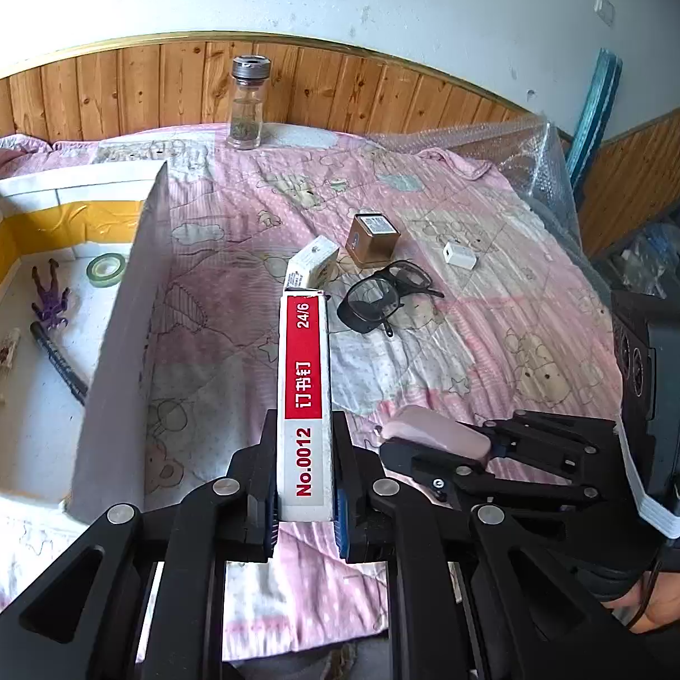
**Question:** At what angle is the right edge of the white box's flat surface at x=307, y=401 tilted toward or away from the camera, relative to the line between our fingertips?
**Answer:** 7° toward the camera.

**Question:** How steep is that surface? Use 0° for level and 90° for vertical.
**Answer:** 17°.

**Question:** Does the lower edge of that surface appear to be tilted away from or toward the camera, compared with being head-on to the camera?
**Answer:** Toward the camera.

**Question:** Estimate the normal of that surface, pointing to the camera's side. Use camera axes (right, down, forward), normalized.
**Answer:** x=-0.01, y=-0.50, z=-0.87

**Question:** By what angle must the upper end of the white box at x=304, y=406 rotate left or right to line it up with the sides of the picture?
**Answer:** 0°.

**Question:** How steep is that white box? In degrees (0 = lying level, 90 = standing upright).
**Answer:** 7°.

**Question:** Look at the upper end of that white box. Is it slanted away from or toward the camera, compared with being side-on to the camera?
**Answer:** Away from the camera.

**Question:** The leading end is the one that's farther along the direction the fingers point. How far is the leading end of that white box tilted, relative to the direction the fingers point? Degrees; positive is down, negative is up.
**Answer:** -43

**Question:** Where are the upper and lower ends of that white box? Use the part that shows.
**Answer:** x=305, y=290 and x=304, y=521

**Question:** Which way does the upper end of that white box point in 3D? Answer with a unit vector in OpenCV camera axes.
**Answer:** x=-0.05, y=-0.86, z=0.50

